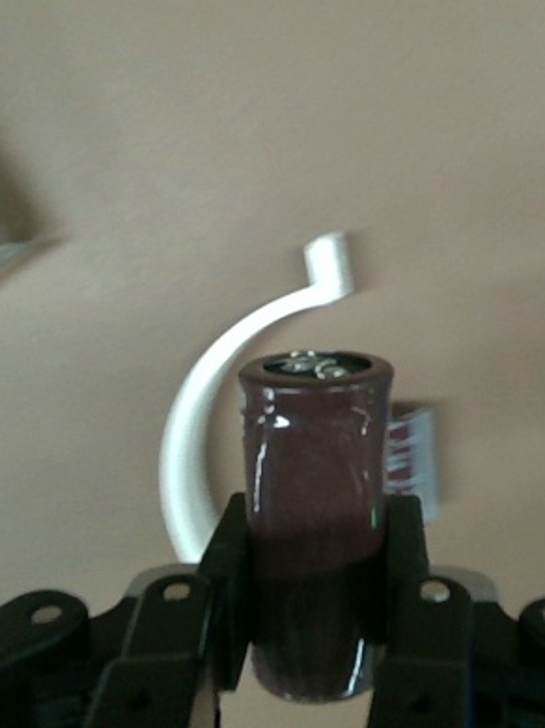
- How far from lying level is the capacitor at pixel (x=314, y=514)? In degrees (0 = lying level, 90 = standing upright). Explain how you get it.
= Ends: lower (x=314, y=700); upper (x=315, y=350)
Axis, upper to lower (right, down, forward): [0.01, 0.98, 0.19]
Up: [-0.22, 0.23, -0.95]
Result: 3 degrees
